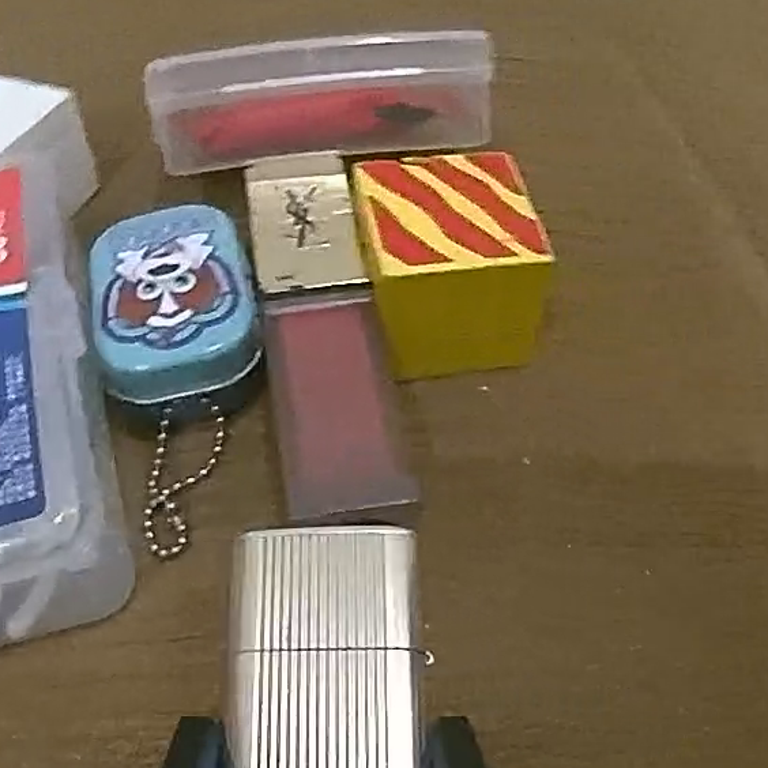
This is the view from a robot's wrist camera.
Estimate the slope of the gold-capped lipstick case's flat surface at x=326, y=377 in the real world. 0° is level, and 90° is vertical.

2 degrees.

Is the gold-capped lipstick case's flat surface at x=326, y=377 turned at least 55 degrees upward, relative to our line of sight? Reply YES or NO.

NO

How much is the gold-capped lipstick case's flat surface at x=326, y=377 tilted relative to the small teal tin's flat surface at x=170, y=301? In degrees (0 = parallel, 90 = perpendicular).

0 degrees.

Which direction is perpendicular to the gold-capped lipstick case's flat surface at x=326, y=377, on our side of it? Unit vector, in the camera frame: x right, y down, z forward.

x=0.03, y=-0.55, z=-0.83

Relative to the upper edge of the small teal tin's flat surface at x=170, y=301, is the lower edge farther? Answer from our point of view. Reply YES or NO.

NO

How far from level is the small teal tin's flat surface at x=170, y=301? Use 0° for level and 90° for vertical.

2 degrees.

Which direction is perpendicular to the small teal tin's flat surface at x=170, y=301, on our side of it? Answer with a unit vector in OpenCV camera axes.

x=0.03, y=-0.56, z=-0.83

